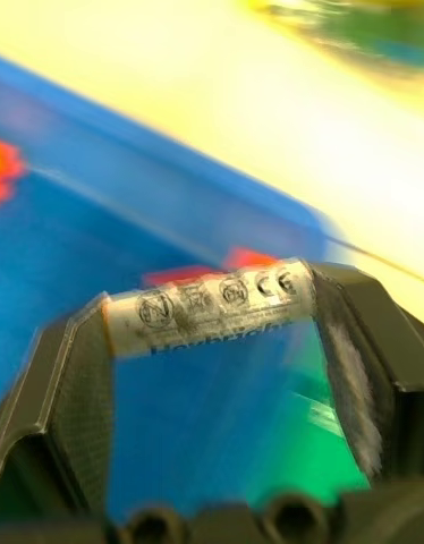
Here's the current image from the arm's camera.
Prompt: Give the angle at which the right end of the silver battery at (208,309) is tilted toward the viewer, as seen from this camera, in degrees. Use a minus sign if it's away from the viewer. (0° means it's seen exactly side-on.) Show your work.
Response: Ends: right (313,285); left (106,331)
Axis, left to right (right, down, forward): (0.97, -0.22, 0.06)
Result: -2

